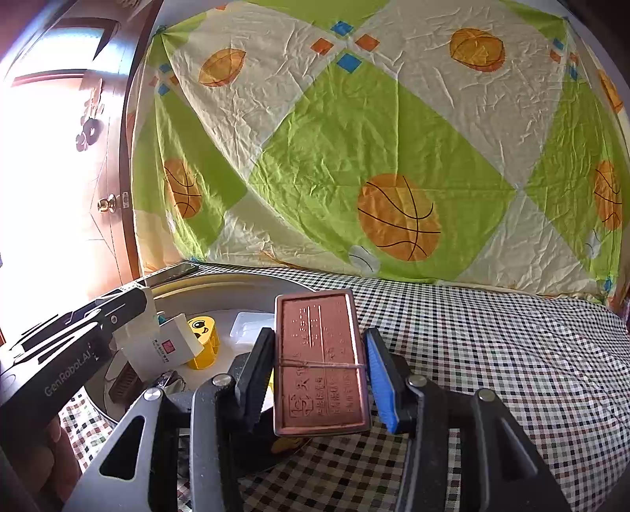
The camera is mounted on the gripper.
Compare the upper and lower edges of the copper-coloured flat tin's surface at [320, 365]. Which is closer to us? lower
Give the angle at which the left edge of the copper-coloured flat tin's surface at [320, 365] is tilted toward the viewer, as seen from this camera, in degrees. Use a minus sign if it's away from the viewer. -4
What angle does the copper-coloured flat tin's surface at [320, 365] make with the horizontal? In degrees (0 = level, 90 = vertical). 31 degrees
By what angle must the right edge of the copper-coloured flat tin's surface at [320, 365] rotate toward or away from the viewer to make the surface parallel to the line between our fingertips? turn it 5 degrees away from the viewer
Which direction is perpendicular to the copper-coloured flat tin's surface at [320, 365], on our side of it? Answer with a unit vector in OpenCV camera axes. [-0.09, -0.68, -0.73]
